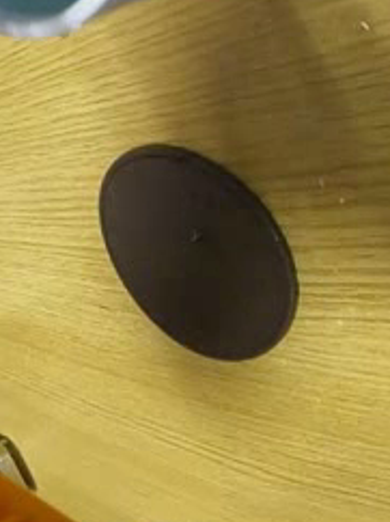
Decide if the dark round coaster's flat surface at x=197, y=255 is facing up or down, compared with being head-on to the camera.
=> Down.
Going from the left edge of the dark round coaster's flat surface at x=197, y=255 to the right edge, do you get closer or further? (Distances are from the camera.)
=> Closer.
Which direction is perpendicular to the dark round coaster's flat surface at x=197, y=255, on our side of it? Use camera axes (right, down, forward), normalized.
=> x=-0.65, y=0.50, z=-0.58
